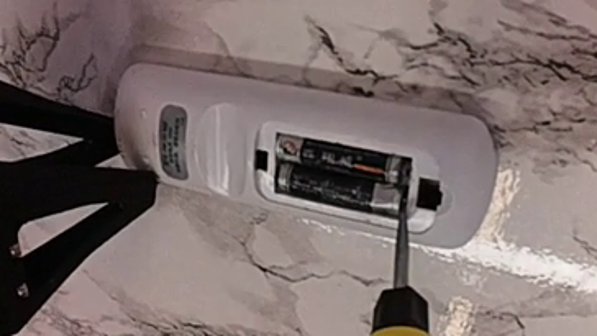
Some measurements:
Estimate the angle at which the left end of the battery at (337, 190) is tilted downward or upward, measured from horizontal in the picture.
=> Up by 13°.
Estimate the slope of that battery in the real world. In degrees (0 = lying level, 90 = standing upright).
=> 0°.
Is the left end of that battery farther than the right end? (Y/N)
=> Y
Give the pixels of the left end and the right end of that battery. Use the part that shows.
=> (276, 175) and (399, 203)
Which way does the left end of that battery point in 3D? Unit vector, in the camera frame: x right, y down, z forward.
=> x=-0.91, y=-0.20, z=0.36
